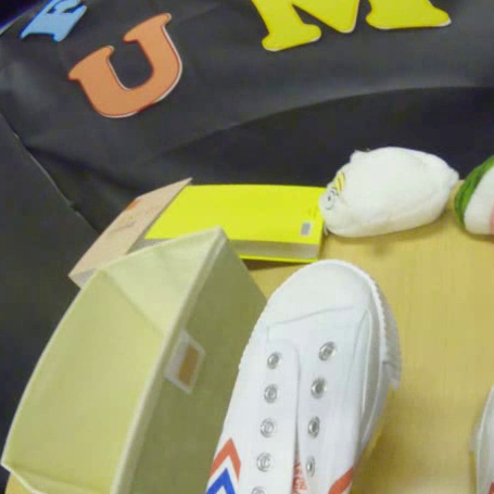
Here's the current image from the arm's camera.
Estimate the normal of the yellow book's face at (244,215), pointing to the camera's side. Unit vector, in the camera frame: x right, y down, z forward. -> (-0.17, -0.72, -0.67)
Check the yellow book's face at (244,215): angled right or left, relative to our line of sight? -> left
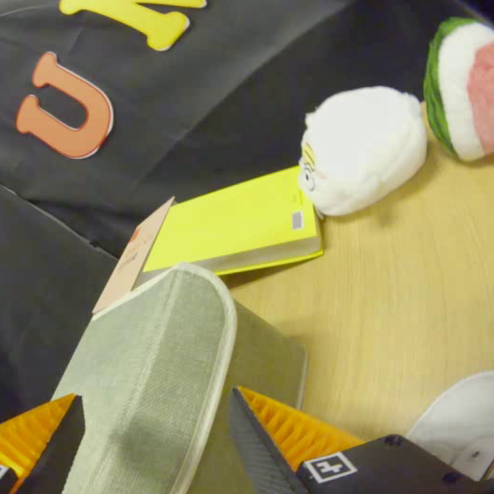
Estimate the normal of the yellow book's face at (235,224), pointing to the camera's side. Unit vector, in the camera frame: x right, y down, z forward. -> (-0.44, -0.60, -0.67)
